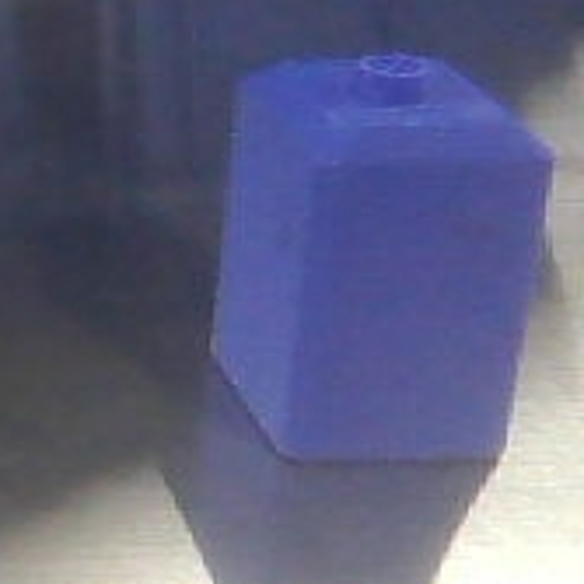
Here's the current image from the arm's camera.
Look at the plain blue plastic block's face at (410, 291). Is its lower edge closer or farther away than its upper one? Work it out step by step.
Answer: Normal (right, down, forward): (0.34, 0.47, -0.81)
Result: Farther away.
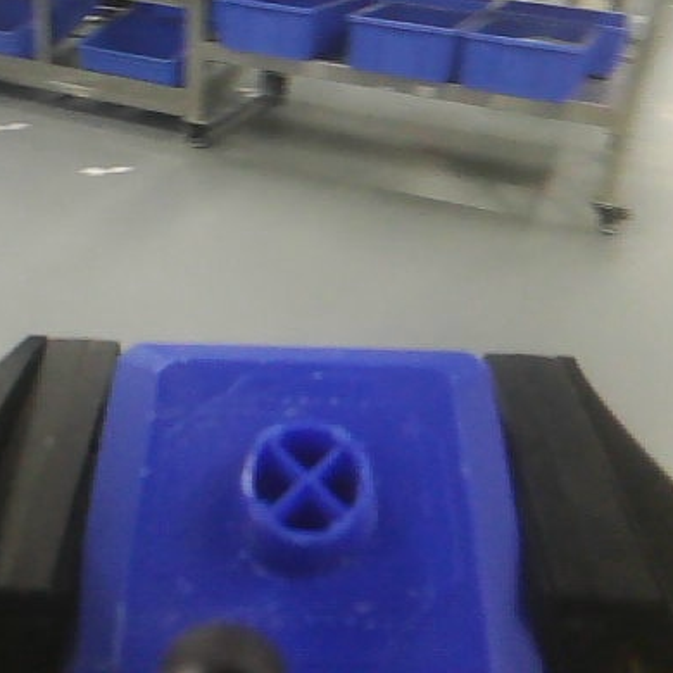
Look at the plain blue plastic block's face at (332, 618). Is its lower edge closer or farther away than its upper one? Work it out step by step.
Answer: Normal (right, down, forward): (0.09, -0.66, -0.75)
Result: Closer.
